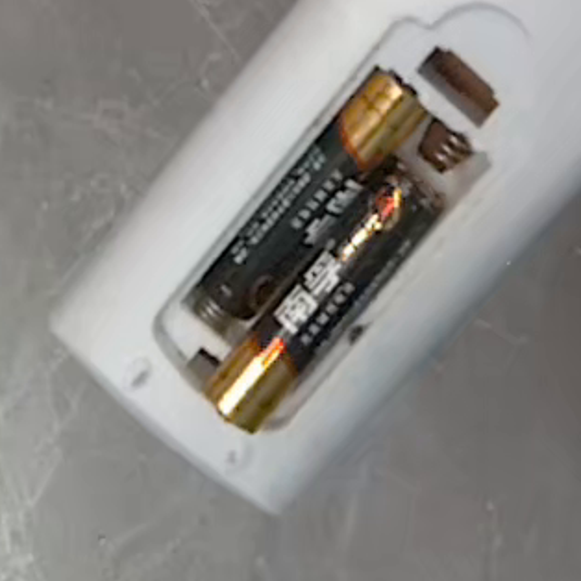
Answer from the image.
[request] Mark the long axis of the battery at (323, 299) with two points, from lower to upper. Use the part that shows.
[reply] (224, 418) and (420, 183)
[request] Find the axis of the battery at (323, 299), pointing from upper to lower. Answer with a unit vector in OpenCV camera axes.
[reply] [-0.63, 0.71, 0.31]
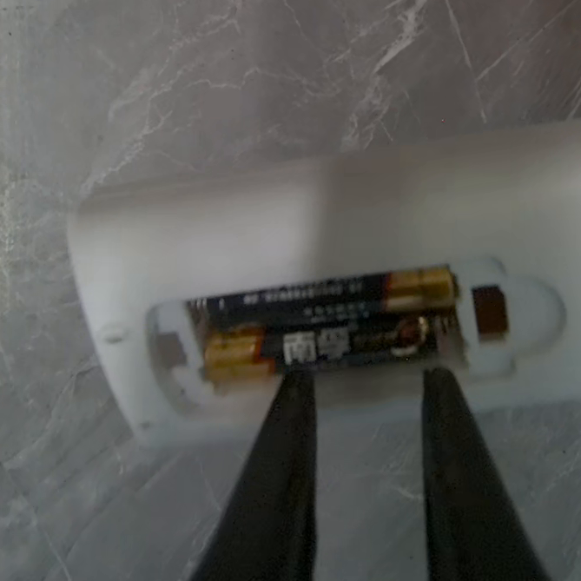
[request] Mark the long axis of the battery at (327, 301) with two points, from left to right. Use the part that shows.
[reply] (191, 316) and (457, 286)
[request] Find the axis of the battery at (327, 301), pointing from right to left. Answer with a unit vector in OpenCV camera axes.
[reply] [-0.97, 0.08, 0.24]
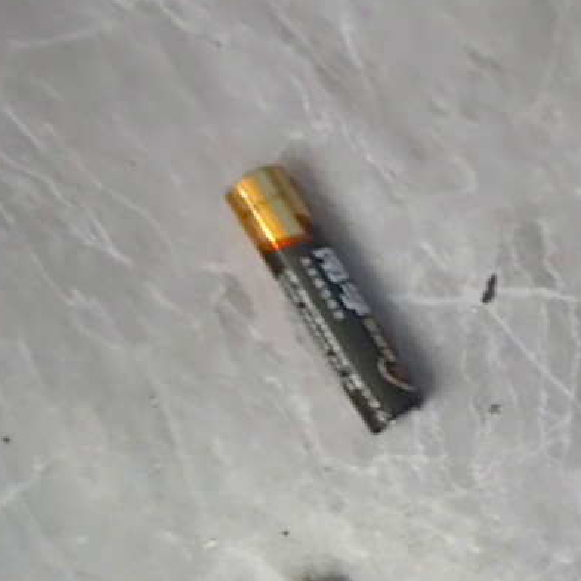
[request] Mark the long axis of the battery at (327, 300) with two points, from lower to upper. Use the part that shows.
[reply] (398, 419) and (251, 173)
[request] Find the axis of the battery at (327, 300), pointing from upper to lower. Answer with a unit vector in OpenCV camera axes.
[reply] [0.49, 0.84, -0.22]
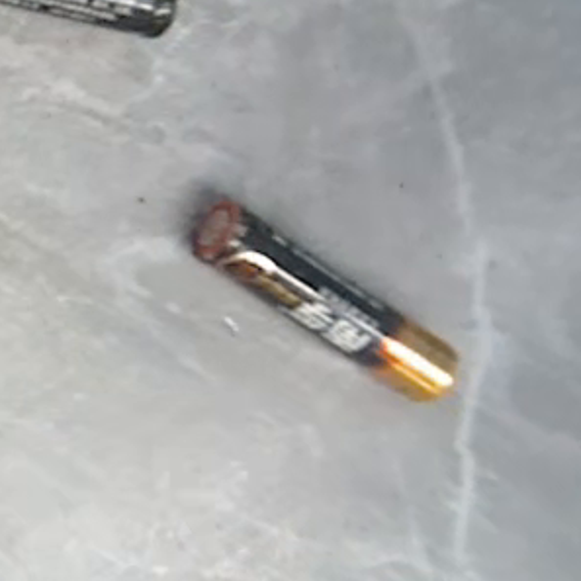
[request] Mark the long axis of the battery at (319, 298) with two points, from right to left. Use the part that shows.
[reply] (450, 389) and (200, 215)
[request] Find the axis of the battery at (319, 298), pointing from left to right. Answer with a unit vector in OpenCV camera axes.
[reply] [0.72, 0.51, 0.47]
